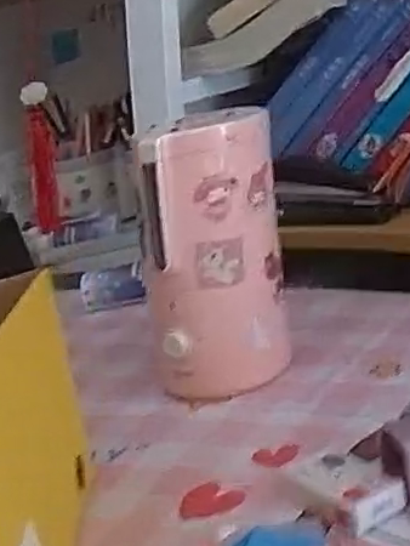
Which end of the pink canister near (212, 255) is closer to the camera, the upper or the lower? The upper end.
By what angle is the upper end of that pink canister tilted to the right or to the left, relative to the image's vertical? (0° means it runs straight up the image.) To the left by 4 degrees.
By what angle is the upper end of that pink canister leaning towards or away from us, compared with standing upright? Away from us by 1 degree.
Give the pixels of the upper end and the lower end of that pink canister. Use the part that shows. (204, 113) and (226, 397)
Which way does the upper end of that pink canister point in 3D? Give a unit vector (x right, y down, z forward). (-0.12, -0.96, -0.26)
